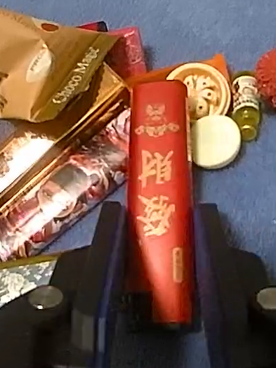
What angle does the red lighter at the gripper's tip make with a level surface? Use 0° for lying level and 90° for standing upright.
11°.

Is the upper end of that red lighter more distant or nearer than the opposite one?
More distant.

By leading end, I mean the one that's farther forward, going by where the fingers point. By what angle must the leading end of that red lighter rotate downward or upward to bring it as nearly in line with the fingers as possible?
Turn it 45° downward.

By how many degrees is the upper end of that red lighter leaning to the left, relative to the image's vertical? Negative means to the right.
3

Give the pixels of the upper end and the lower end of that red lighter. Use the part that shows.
(155, 81) and (168, 327)

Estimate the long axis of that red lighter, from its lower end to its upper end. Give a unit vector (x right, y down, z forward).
(-0.03, -0.95, 0.32)

